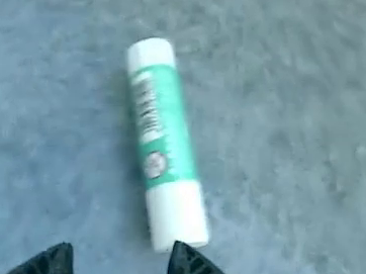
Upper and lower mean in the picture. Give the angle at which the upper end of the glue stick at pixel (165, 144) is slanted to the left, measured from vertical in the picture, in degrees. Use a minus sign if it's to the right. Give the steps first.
Ends: upper (147, 39); lower (183, 248)
Result: 10
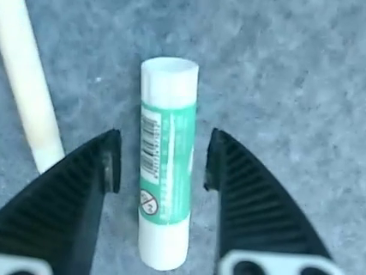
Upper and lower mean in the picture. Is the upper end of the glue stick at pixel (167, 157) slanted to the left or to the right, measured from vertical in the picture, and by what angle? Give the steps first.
Ends: upper (170, 57); lower (163, 270)
Result: 2° to the right
